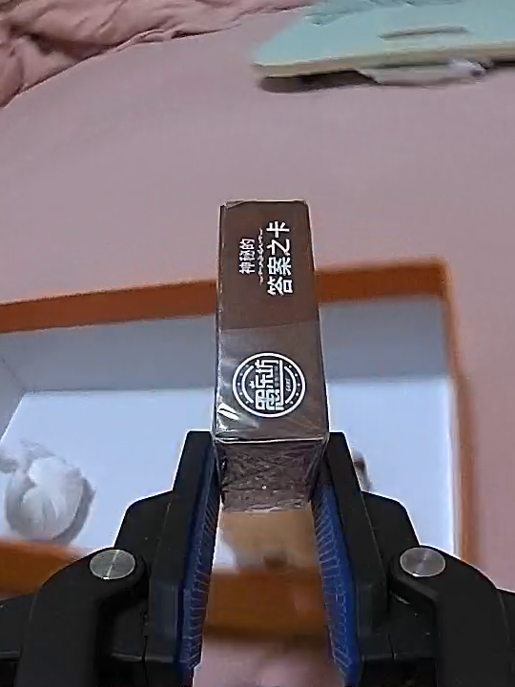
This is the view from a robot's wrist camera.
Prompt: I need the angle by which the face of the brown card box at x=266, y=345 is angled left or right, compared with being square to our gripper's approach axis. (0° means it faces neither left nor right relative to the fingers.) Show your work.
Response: Normal (right, down, forward): [-0.04, -0.40, -0.91]
Fingers: [0.00, -0.32, 0.95]
Result: 3 degrees left

